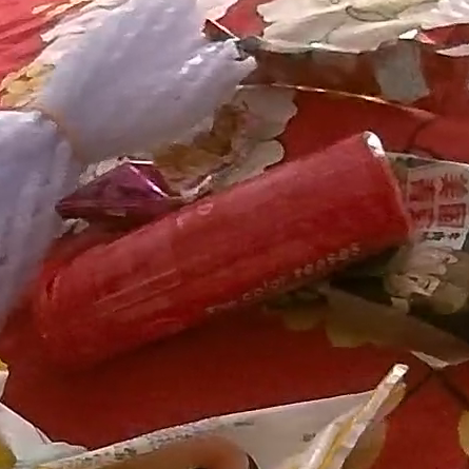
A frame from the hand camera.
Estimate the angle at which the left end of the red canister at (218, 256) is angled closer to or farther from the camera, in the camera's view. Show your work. Ends: left (40, 336); right (397, 182)
Axis, right to left (right, down, forward): (-0.91, 0.40, 0.15)
Result: 12 degrees farther
